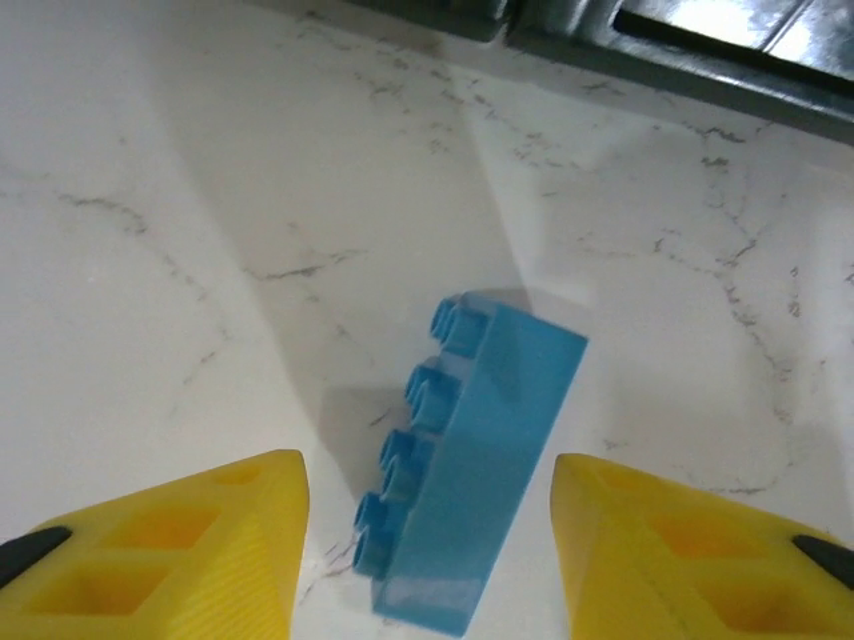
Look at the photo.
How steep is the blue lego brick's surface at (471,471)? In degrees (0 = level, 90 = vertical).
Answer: 3°.
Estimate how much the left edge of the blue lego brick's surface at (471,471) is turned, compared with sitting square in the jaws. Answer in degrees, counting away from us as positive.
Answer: -5
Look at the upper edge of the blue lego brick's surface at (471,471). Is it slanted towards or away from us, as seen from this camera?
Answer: Towards us.
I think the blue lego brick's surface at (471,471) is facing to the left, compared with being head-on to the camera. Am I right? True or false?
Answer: False.
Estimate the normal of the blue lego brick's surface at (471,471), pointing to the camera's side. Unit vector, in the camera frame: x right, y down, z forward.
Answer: (0.07, 0.14, -0.99)
